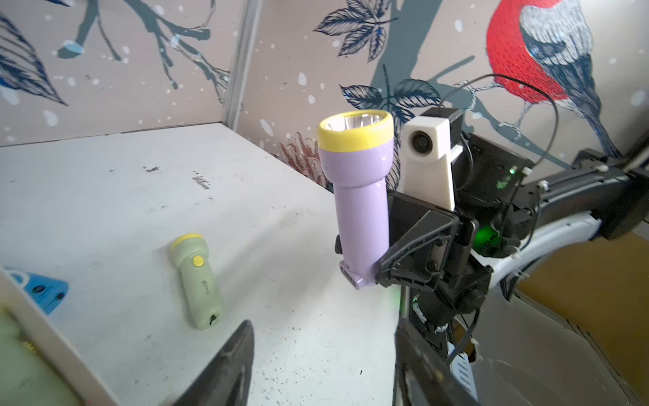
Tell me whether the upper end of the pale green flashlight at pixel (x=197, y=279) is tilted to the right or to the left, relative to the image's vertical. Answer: to the left
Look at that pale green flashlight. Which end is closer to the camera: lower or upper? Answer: the lower end
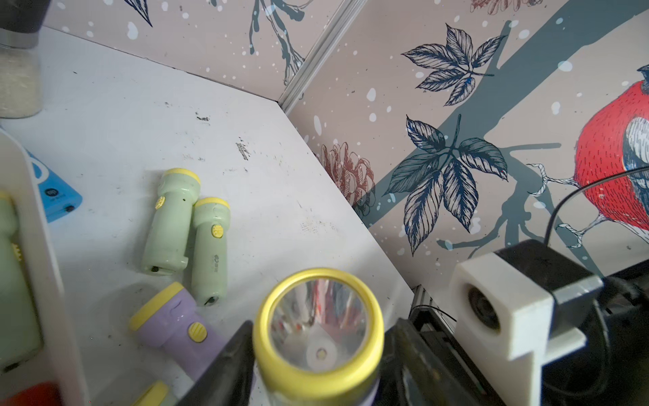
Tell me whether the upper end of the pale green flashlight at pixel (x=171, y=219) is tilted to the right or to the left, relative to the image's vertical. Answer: to the right
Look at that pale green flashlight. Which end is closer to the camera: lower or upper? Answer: the lower end
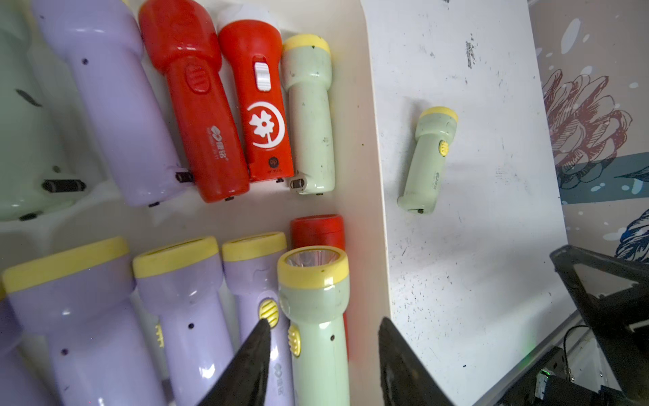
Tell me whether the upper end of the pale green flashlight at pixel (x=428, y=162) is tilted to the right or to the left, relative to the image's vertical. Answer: to the right
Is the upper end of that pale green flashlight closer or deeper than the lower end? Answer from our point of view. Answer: deeper
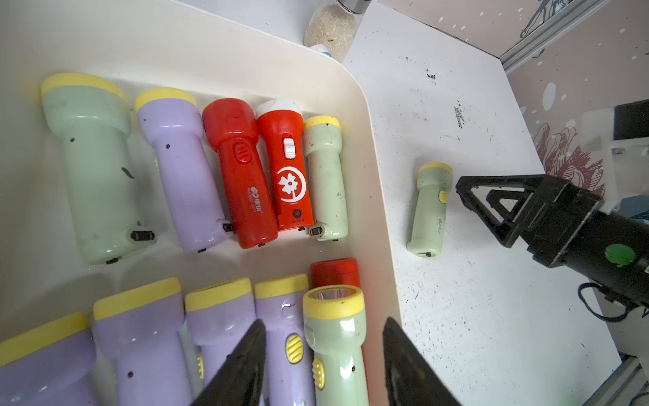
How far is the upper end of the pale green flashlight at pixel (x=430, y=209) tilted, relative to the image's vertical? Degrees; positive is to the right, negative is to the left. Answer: 6
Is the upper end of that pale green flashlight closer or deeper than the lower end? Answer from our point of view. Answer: deeper
